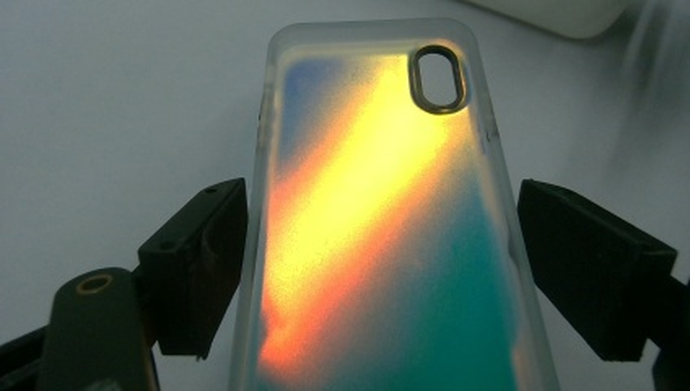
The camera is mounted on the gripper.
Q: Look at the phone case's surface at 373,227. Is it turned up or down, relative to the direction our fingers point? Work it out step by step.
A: Normal (right, down, forward): [-0.04, -0.44, -0.90]
Fingers: [0.00, -0.30, 0.95]
Result: Up
